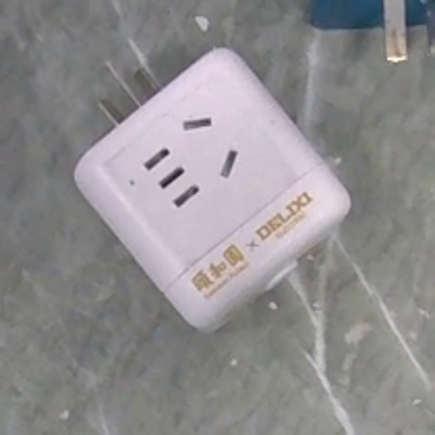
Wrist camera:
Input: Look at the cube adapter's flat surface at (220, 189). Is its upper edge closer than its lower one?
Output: No.
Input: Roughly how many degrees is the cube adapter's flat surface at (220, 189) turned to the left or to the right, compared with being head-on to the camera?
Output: 1 deg left.
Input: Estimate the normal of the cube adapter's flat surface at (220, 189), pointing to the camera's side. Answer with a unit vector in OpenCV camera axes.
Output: x=-0.03, y=-0.18, z=-0.98
